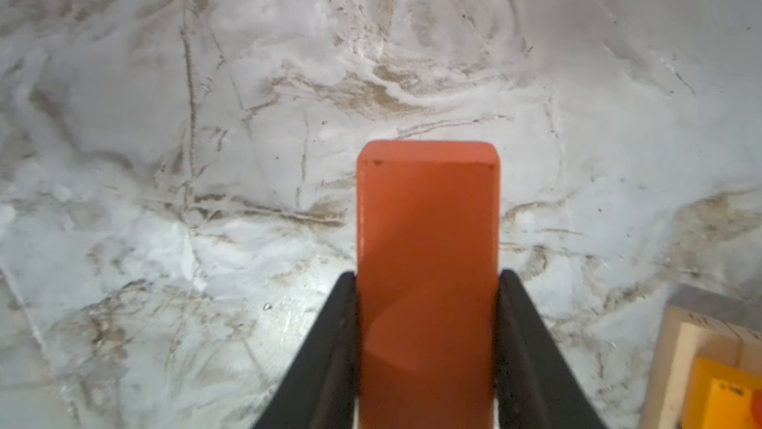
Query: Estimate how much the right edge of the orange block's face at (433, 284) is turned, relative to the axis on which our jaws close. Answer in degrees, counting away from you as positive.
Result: -3
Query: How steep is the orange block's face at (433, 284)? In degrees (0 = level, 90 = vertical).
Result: 5 degrees
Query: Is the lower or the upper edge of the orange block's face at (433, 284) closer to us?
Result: upper
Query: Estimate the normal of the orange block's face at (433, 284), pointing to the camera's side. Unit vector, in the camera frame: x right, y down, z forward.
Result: (-0.14, 0.35, -0.92)
